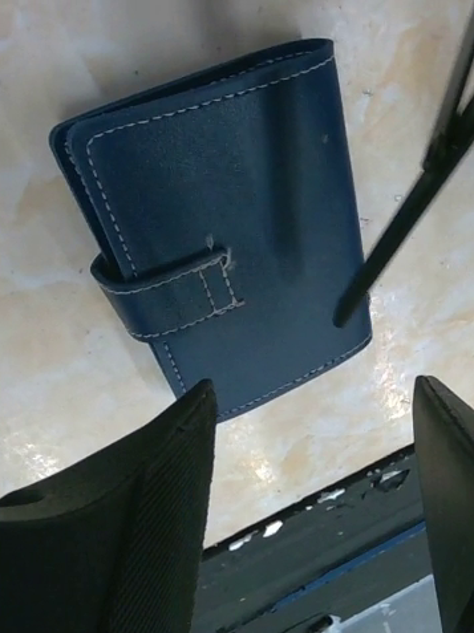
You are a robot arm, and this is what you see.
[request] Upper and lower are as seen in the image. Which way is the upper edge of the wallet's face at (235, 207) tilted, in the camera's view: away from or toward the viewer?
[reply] toward
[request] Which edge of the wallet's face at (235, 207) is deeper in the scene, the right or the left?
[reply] right
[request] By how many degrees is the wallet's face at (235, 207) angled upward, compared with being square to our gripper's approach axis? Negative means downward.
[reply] 16
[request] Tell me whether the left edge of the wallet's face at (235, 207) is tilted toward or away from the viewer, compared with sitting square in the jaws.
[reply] toward
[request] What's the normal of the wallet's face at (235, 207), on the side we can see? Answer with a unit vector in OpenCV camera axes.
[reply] [0.32, 0.50, -0.81]
